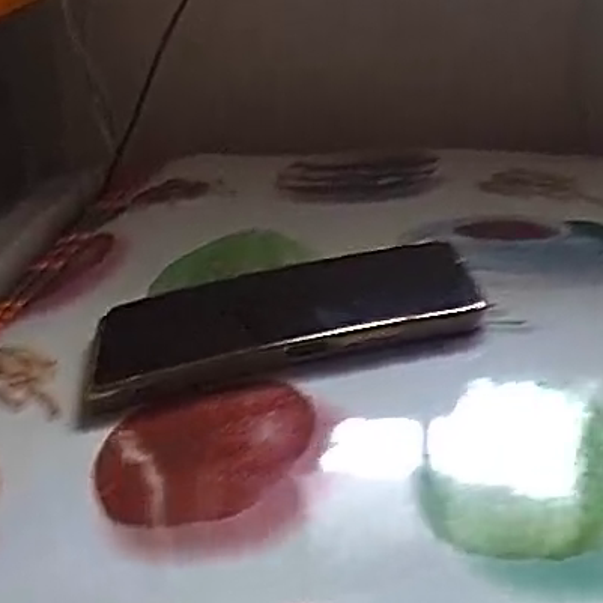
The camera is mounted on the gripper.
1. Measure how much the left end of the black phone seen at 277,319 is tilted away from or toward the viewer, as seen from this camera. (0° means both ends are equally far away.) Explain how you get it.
Ends: left 75,378; right 483,277
Axis, right to left (right, down, forward): x=-0.98, y=0.19, z=-0.08
Result: toward the viewer by 3 deg
